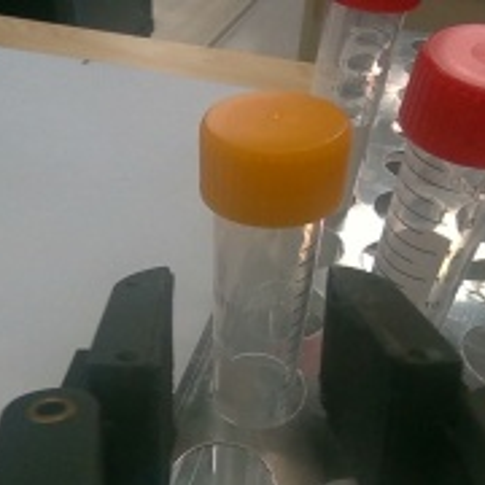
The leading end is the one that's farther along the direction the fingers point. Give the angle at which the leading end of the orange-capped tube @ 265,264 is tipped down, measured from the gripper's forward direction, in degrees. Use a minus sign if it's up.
62
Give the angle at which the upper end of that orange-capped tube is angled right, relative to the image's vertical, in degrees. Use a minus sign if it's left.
5
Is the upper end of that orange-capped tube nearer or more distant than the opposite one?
Nearer
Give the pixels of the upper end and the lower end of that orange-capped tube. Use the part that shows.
280,92 and 251,428
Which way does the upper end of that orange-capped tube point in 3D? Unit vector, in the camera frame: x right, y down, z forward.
[0.04, -0.79, -0.62]
